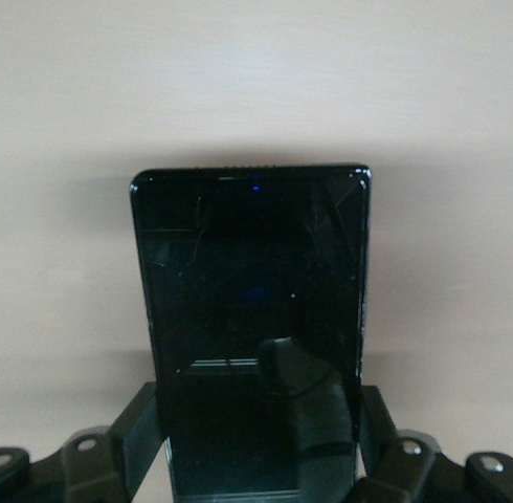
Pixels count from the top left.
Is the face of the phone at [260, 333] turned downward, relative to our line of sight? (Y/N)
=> Y
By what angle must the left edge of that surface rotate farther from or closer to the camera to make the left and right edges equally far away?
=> turn it 2° closer to the camera
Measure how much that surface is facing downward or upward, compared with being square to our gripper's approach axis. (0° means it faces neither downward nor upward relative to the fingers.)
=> 10° downward
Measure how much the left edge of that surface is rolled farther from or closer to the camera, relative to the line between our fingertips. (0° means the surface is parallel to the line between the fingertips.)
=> 2° closer to the camera
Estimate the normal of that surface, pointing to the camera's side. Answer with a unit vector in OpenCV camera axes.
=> [-0.04, 0.28, -0.96]
